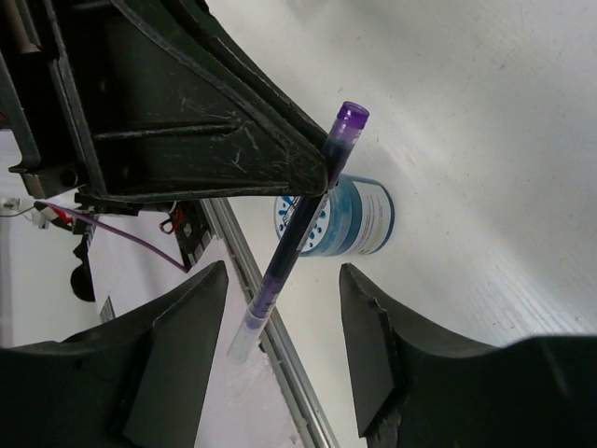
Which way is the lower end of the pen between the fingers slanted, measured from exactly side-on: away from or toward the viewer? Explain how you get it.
Ends: lower [233, 361]; upper [362, 106]
Axis, upper to lower (right, down, forward): (-0.39, 0.78, 0.49)
Result: away
